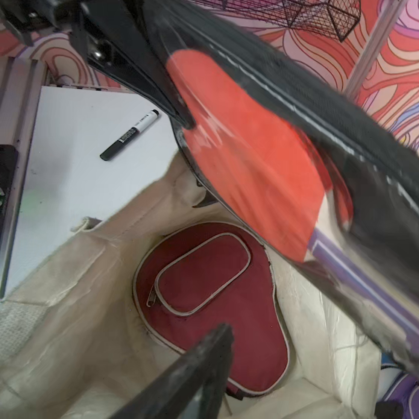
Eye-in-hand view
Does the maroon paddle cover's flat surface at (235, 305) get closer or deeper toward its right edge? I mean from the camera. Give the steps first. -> Normal (right, down, forward): (0.09, -0.40, -0.91)
Result: Deeper.
